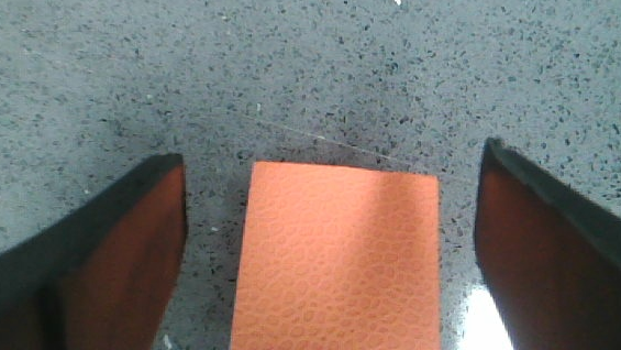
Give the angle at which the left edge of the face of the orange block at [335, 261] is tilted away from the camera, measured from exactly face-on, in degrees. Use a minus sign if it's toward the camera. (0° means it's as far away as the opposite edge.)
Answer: -2
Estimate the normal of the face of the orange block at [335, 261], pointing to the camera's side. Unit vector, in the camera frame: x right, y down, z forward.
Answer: (-0.01, -0.22, -0.98)
